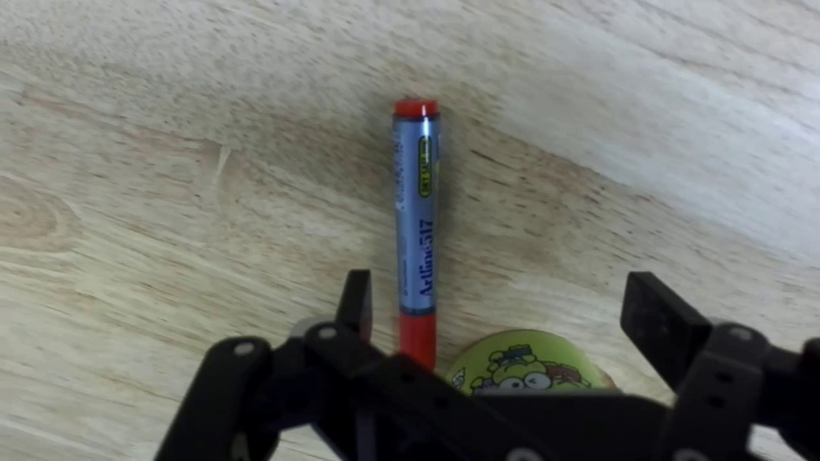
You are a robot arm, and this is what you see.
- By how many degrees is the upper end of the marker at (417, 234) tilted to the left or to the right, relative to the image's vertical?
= to the left by 1°
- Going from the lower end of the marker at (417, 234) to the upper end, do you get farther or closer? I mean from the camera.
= closer
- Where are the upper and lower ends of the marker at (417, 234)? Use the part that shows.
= (415, 99) and (418, 369)
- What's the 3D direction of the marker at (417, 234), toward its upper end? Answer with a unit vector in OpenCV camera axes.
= (-0.02, -0.93, -0.36)
